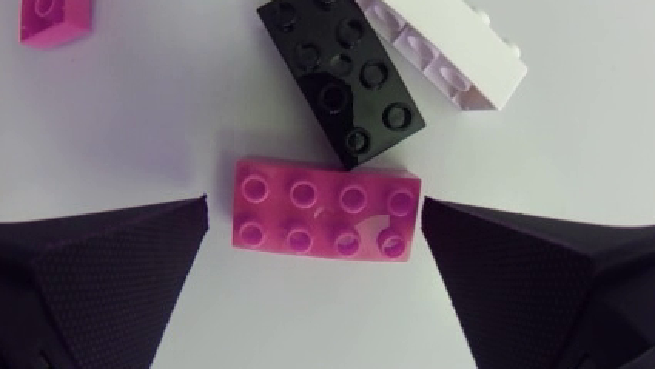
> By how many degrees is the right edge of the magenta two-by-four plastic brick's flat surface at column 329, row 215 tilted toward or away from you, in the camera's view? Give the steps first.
Normal (right, down, forward): x=0.05, y=0.11, z=-0.99
Result: 3° away from me.
